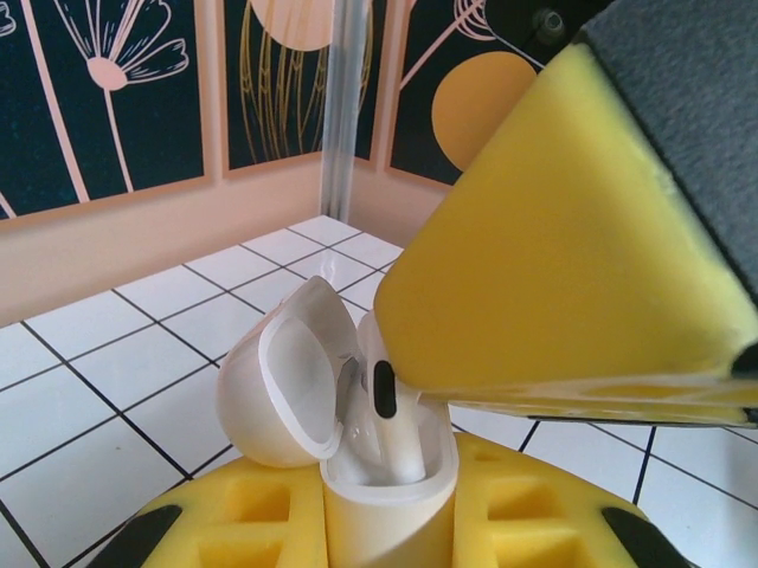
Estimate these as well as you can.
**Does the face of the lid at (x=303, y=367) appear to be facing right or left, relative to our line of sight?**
right

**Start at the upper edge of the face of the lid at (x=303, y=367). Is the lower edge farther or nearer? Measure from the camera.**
nearer

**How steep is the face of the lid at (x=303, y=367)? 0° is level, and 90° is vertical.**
50 degrees

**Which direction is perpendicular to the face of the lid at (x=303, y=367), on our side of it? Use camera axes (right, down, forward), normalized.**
x=0.84, y=-0.48, z=-0.26

